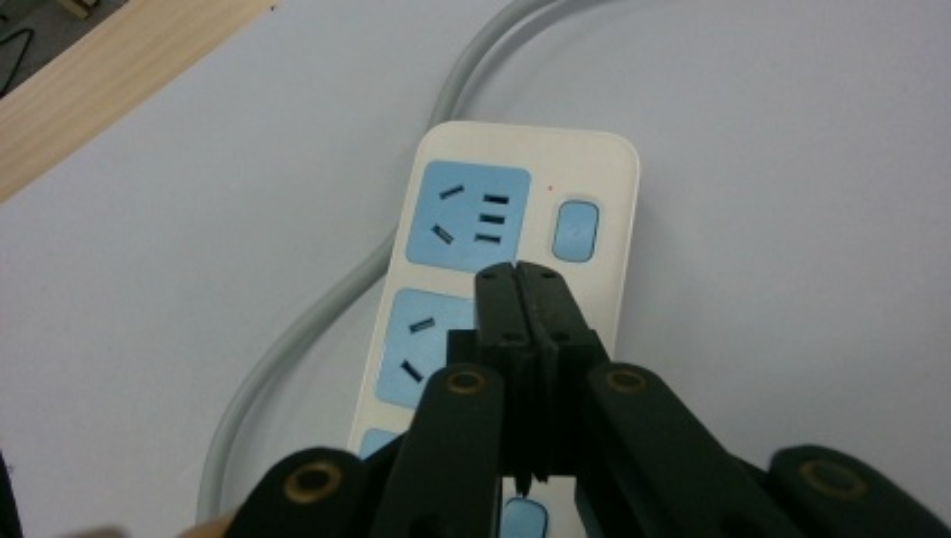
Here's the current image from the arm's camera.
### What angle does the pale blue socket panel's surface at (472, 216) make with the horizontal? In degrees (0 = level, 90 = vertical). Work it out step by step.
Normal (right, down, forward): x=-0.22, y=-0.23, z=-0.95
Up: x=-0.23, y=-0.23, z=-0.95
Result: 1°

